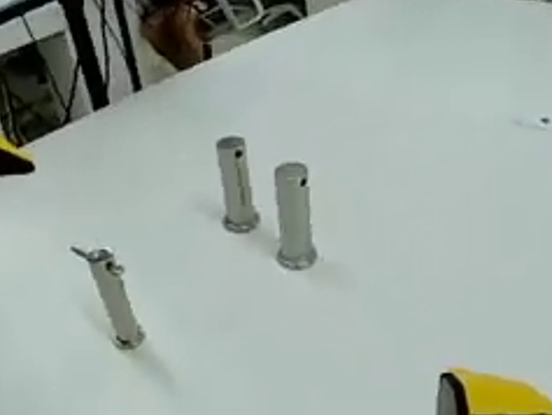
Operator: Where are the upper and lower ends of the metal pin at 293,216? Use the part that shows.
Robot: 289,163 and 296,269
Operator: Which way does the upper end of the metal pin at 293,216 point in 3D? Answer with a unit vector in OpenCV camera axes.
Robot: [-0.08, -0.84, -0.54]
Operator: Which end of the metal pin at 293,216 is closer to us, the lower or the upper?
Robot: Upper.
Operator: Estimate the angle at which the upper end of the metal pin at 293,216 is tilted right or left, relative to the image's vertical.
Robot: 4° left.
